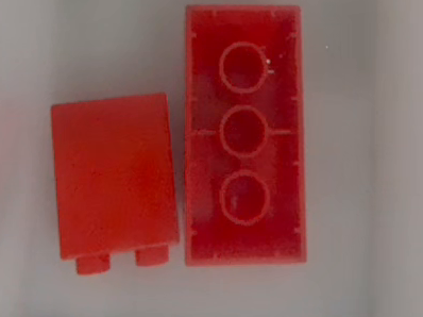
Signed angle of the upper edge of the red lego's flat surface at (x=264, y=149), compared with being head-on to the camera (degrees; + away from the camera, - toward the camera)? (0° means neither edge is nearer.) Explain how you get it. Normal (right, down, forward): [0.01, -0.02, -1.00]
Result: 2
